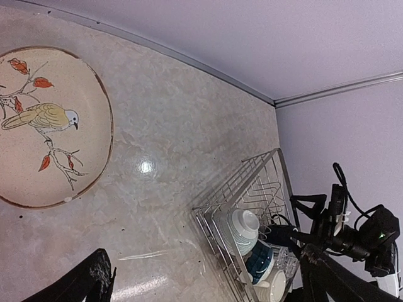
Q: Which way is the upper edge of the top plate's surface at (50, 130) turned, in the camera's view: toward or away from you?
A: Away from me.
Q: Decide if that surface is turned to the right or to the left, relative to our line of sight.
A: To the right.
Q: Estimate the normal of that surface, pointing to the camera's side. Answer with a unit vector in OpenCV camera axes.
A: [0.78, -0.12, -0.61]
